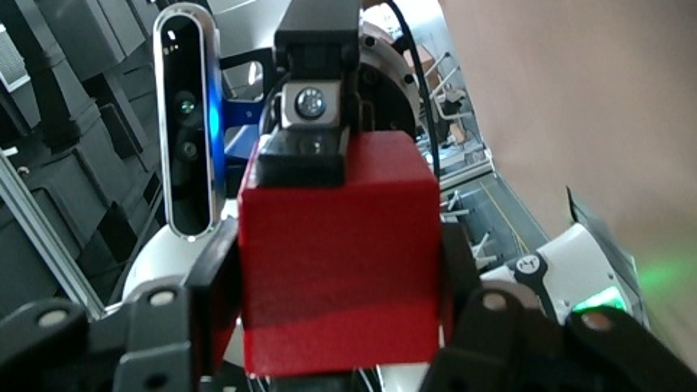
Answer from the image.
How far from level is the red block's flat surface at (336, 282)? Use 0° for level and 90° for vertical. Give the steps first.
Normal (right, down, forward): x=0.00, y=0.33, z=-0.94
Up: x=-0.93, y=0.35, z=0.09
Result: 88 deg
